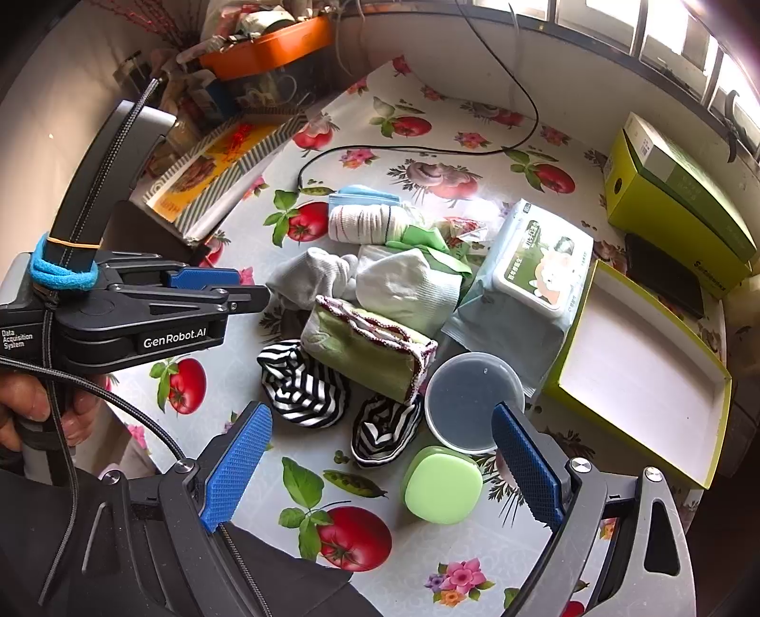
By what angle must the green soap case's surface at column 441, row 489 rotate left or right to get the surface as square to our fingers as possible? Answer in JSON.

{"turn": "right", "degrees": 10}

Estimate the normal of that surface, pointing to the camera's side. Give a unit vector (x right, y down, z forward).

(-0.13, -0.43, -0.89)

